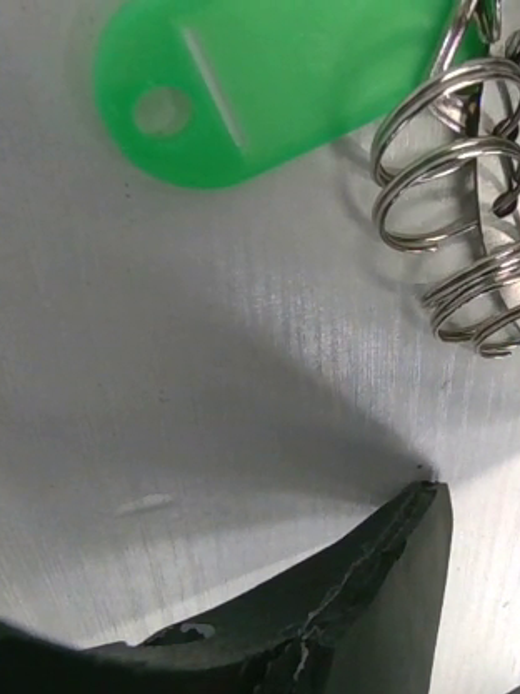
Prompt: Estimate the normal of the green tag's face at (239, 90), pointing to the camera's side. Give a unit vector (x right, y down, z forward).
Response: (0.34, 0.54, -0.77)

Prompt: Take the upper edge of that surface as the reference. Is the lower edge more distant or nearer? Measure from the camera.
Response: More distant

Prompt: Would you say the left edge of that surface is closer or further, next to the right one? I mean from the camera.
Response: Closer

